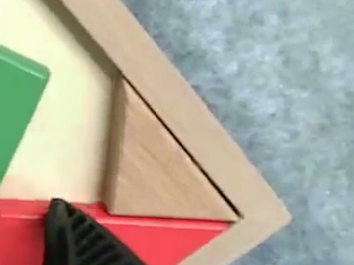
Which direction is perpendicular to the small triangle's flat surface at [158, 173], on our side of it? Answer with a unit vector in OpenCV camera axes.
(0.29, 0.32, -0.90)
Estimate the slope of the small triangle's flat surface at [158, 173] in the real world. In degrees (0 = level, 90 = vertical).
2 degrees
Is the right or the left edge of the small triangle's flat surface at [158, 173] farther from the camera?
right
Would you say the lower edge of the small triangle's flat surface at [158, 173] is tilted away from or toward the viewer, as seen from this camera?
away
